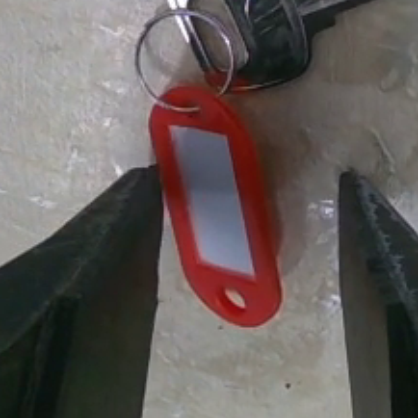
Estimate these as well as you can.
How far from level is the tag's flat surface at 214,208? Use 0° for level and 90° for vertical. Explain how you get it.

Normal (right, down, forward): (-0.47, 0.52, -0.71)
Up: (-0.18, 0.54, -0.82)
Result: 18 deg

